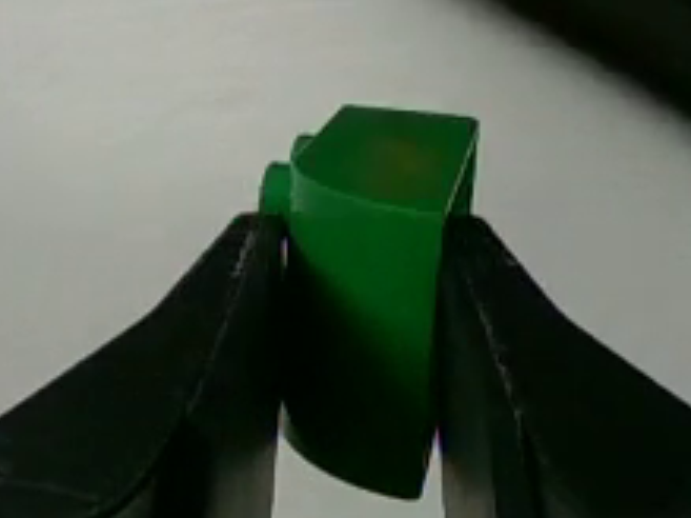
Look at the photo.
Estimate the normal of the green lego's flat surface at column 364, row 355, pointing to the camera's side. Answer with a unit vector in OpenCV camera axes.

[-0.35, 0.41, -0.84]

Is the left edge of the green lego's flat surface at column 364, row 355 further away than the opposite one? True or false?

True

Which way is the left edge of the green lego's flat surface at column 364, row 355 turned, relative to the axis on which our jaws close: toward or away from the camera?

Away from the camera

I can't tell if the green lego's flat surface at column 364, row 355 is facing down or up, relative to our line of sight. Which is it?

Down

